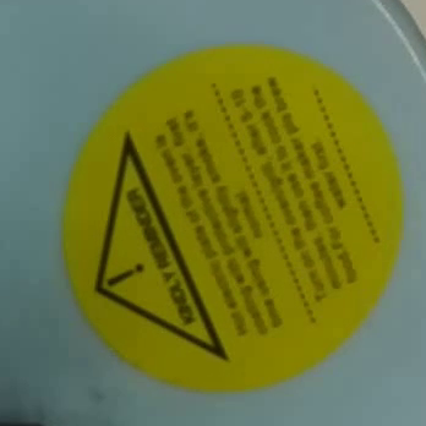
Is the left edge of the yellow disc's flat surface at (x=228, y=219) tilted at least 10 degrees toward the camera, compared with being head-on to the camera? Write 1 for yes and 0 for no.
1

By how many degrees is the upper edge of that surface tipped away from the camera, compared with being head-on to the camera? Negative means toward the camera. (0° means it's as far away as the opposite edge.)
0

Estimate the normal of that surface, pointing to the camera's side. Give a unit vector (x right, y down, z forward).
[0.44, -0.01, -0.90]

